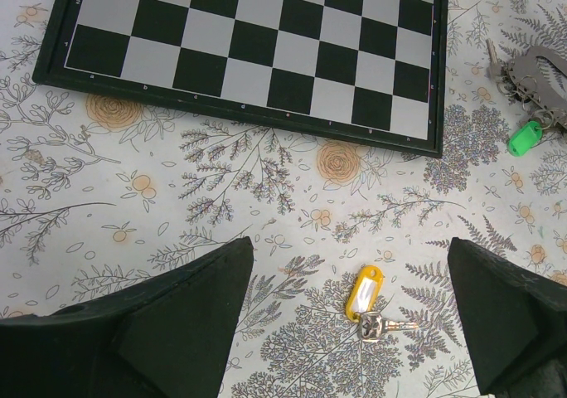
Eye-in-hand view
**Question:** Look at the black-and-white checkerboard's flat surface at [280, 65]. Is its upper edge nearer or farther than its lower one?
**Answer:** Farther

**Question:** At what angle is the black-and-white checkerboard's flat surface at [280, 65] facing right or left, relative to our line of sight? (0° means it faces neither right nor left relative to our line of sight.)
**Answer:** 6 deg right

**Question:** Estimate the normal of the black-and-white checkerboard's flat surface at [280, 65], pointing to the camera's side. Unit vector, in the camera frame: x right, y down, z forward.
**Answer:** x=0.08, y=-0.18, z=-0.98

